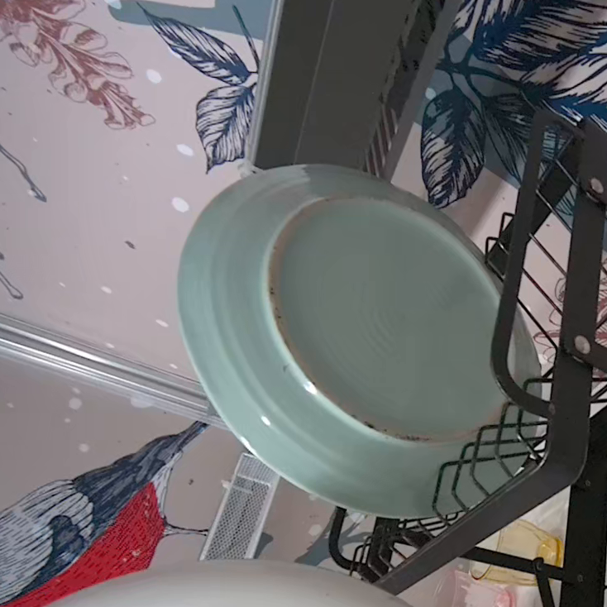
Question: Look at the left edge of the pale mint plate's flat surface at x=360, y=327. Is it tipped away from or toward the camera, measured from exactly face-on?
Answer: toward

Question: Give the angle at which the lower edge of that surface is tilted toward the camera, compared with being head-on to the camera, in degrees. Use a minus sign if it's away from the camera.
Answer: 32

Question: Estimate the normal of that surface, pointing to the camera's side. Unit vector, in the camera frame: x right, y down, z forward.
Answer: [0.27, -0.53, -0.80]

